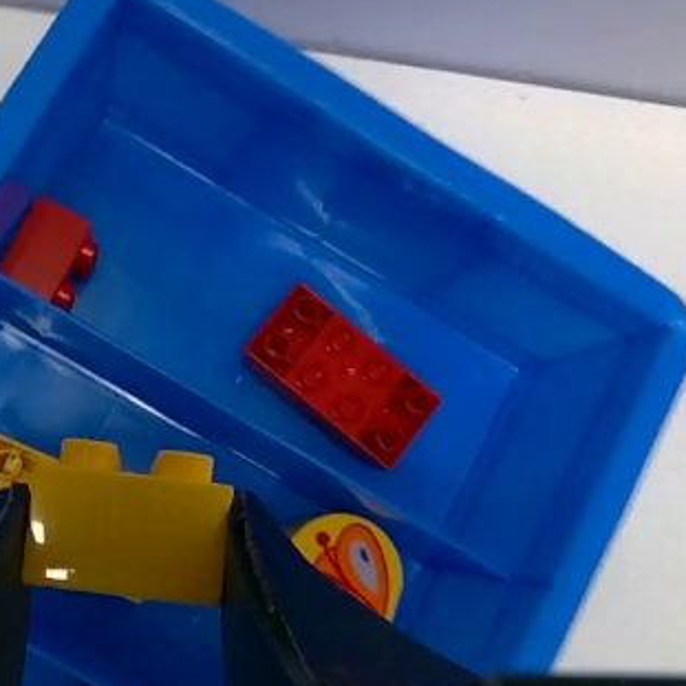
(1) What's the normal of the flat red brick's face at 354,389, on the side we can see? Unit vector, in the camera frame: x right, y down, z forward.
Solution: [0.30, -0.17, -0.94]
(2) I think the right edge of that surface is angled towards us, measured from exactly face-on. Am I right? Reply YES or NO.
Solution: NO
